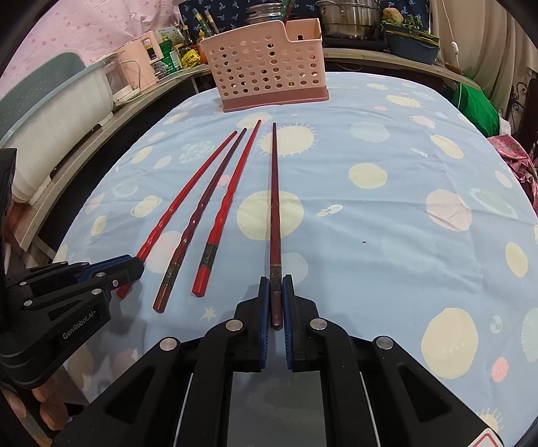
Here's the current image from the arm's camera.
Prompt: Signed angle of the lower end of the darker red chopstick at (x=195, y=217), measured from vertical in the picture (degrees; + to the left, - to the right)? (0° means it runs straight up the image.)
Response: 26

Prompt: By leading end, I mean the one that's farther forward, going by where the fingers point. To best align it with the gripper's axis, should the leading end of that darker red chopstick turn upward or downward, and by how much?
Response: turn it 41° downward

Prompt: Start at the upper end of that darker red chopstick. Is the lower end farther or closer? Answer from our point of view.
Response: closer

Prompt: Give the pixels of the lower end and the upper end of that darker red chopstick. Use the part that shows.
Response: (x=157, y=312) and (x=246, y=128)

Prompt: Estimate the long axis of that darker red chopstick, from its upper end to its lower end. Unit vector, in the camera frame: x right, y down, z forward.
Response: (-0.20, 0.79, -0.57)

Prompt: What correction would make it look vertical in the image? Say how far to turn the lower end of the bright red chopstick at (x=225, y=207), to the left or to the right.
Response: turn it 20° to the right

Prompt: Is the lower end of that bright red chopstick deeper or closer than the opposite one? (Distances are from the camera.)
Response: closer

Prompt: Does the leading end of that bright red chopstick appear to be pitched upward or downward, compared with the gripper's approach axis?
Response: upward

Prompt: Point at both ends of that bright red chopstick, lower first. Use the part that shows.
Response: (x=196, y=296) and (x=260, y=120)

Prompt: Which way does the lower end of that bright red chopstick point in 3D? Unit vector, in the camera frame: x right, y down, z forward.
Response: (-0.15, 0.79, -0.59)

